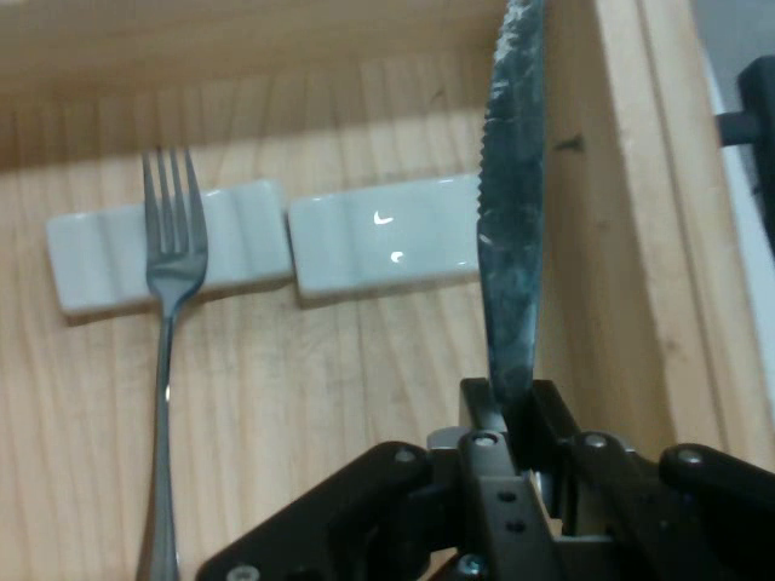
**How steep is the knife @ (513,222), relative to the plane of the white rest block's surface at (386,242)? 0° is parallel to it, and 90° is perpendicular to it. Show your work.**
Ends: upper (518,0); lower (509,430)
Axis, lower to upper (right, down, forward): (0.00, -1.00, -0.09)
Other normal: (-0.01, 0.01, -1.00)
Result: 5°

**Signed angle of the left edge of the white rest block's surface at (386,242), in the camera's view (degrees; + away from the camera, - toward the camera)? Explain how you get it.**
Normal (right, down, forward): (-0.01, 0.01, -1.00)
Result: 1

